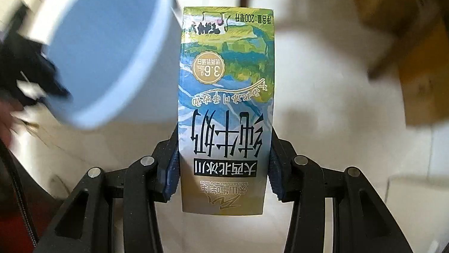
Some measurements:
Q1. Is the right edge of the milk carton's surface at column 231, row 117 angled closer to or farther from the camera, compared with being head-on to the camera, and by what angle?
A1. 4° farther from the camera

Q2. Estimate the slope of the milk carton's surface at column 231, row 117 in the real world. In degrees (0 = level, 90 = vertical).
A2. 15°

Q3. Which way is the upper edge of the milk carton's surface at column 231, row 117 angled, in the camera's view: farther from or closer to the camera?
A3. closer to the camera

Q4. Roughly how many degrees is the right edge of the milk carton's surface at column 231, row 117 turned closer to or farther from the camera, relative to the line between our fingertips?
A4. 2° farther from the camera

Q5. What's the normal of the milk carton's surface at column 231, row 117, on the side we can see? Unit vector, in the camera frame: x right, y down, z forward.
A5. [0.04, 0.22, -0.98]

